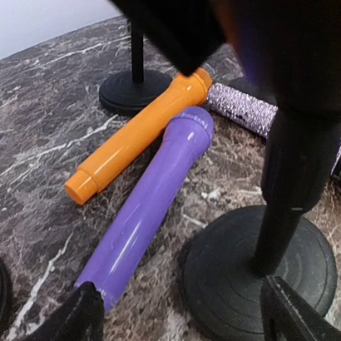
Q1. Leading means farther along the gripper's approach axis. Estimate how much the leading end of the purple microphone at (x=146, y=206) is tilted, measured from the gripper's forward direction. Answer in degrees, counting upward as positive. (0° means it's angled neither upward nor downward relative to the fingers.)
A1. 19

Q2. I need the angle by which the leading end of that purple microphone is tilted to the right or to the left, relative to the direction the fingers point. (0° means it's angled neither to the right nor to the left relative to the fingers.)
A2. Right by 23 degrees.

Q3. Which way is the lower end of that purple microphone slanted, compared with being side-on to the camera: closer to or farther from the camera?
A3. Closer.

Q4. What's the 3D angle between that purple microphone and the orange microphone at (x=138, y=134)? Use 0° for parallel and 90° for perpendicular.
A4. 10 degrees.

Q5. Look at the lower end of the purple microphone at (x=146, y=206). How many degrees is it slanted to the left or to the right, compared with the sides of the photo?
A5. Left by 30 degrees.

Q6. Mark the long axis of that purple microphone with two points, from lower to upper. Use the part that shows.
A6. (x=90, y=303) and (x=201, y=108)

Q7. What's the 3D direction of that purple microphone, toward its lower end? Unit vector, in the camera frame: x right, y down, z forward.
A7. x=-0.39, y=0.70, z=-0.60

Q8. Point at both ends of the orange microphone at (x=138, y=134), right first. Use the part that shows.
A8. (x=206, y=71) and (x=71, y=197)

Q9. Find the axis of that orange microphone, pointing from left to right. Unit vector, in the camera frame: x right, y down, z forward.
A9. x=0.55, y=-0.64, z=0.54

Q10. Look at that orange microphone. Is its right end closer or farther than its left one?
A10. Farther.

